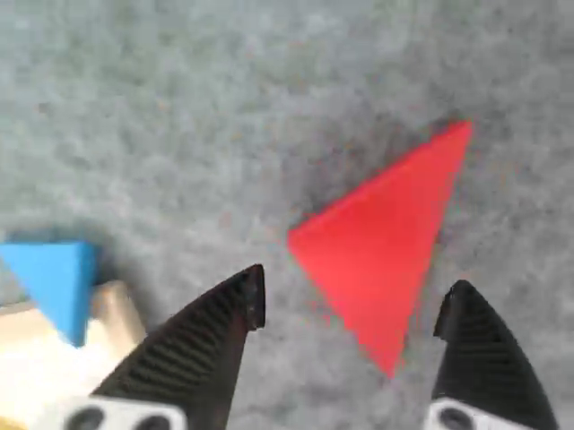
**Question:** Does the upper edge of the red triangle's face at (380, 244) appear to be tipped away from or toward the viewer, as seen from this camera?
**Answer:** Toward

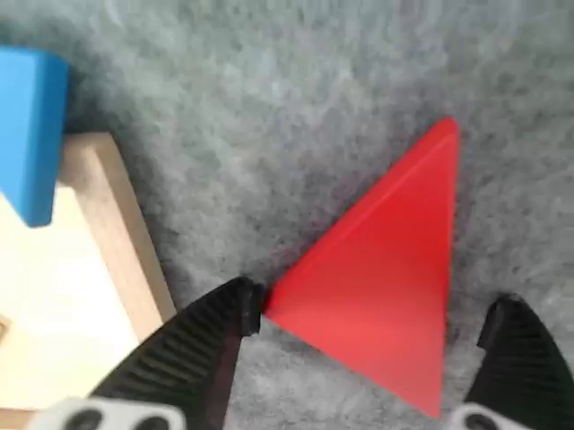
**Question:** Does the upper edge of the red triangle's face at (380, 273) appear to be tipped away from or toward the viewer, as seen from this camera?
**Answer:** Toward

